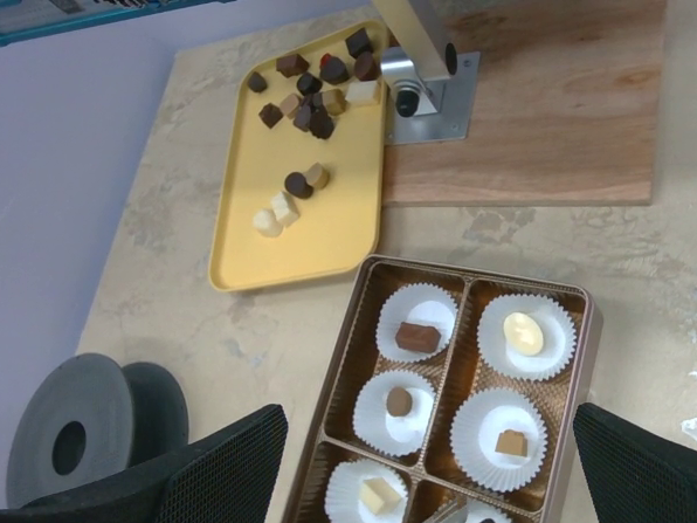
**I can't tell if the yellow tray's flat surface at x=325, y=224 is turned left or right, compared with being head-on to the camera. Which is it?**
Left.

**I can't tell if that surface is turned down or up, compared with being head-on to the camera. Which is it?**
Up.

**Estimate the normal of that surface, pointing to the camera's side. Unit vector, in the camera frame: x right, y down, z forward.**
[-0.56, -0.32, -0.76]

